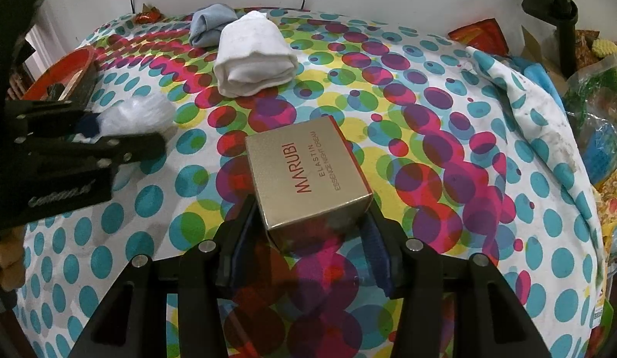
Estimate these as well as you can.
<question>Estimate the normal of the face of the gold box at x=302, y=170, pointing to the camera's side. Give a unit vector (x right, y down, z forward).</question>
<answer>[-0.04, -0.46, -0.89]</answer>
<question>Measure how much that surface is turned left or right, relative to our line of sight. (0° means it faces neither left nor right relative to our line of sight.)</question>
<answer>4 deg left</answer>
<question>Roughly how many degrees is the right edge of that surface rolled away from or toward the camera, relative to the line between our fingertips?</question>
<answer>3 deg toward</answer>
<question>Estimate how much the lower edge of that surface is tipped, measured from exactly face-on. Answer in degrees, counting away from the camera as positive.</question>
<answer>-29</answer>
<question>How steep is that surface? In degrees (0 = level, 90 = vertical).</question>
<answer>2 deg</answer>
